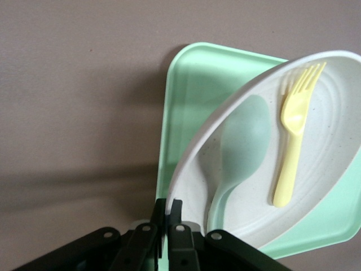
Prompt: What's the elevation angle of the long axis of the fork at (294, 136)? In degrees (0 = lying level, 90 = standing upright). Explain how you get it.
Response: Ends: lower (283, 208); upper (304, 62)
Axis, upper to lower (right, down, forward): (0.14, 0.86, 0.49)
Up: (0.35, 0.23, -0.91)
Result: 12 degrees

